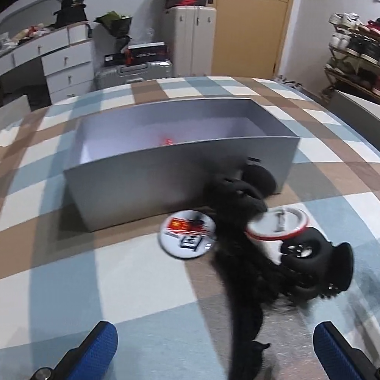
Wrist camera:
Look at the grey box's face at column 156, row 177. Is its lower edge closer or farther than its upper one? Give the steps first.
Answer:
Normal (right, down, forward): [0.26, 0.62, -0.74]
Result: Farther.
